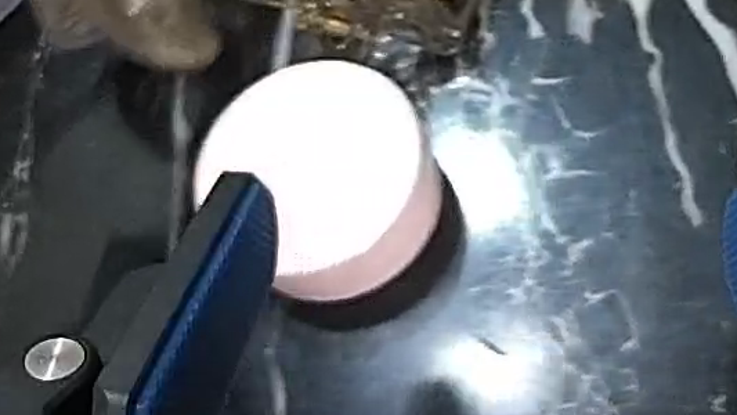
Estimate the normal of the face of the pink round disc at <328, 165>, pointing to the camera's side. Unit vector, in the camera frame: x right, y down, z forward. x=-0.32, y=-0.40, z=-0.86
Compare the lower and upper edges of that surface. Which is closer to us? the lower edge
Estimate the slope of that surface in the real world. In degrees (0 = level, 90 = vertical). 0°
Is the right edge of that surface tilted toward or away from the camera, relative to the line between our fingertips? toward the camera
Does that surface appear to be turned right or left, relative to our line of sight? left
